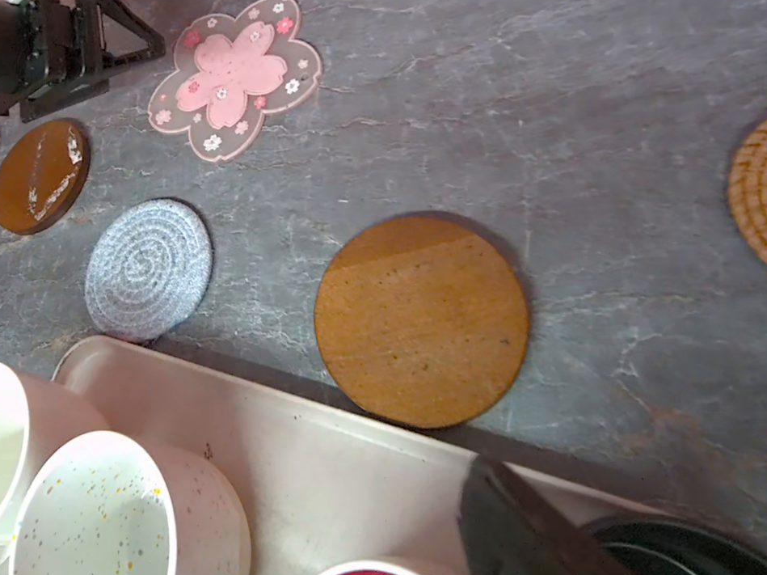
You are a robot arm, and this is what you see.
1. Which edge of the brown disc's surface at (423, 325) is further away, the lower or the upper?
Upper.
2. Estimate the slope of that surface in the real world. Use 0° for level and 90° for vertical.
1 degree.
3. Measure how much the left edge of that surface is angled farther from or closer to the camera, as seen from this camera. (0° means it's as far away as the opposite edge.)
Farther by 8 degrees.
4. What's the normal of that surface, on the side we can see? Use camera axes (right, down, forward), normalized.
(-0.19, -0.33, -0.92)
